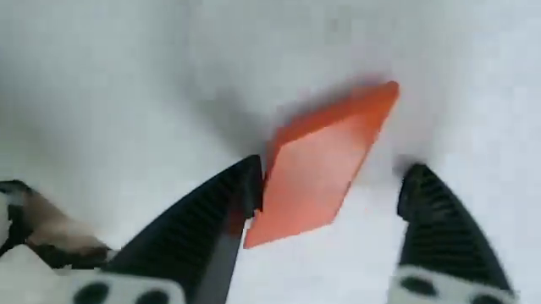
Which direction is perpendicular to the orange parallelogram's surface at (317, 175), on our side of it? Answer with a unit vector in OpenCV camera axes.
[-0.04, 0.61, -0.79]

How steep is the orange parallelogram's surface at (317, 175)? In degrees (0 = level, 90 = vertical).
3 degrees

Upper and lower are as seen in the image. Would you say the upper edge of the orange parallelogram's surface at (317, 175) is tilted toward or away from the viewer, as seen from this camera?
toward

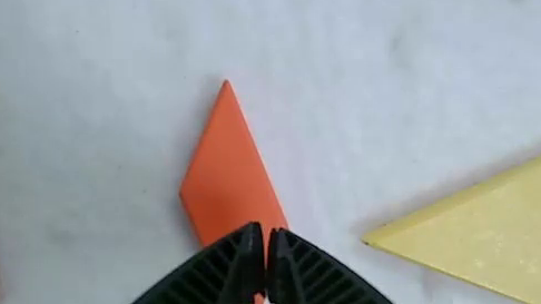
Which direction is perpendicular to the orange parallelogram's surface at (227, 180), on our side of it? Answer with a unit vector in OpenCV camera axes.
[0.03, 0.07, -1.00]

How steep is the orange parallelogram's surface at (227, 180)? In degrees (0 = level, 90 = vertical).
1 degree

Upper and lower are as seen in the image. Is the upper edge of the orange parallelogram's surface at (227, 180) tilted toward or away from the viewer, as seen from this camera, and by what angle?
toward by 8 degrees

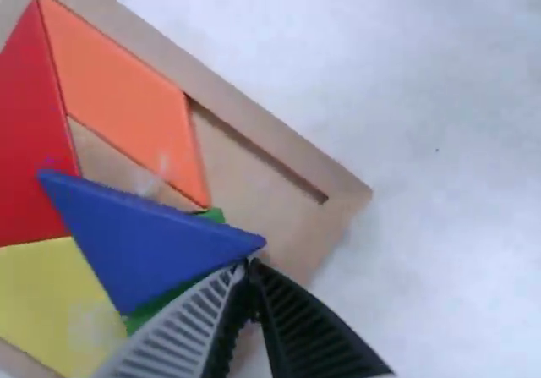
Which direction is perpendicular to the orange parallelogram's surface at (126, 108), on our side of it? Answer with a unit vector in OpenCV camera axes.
[-0.01, 0.17, -0.98]

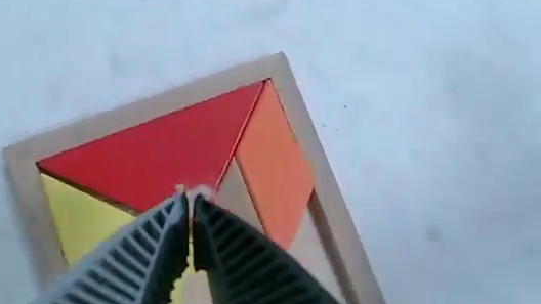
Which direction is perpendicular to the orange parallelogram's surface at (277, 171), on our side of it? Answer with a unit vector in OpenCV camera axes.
[0.27, -0.05, -0.96]

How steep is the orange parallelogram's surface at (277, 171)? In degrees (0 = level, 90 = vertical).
3 degrees

